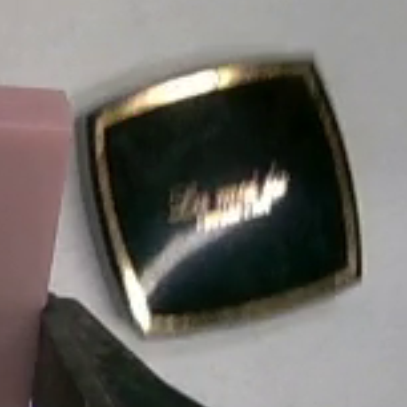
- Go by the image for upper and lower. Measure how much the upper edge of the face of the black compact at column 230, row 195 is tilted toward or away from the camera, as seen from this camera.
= Toward by 5 degrees
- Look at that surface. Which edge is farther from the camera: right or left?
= Right
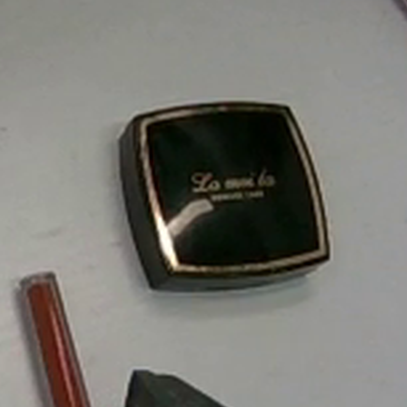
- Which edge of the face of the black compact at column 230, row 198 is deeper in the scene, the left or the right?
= Right
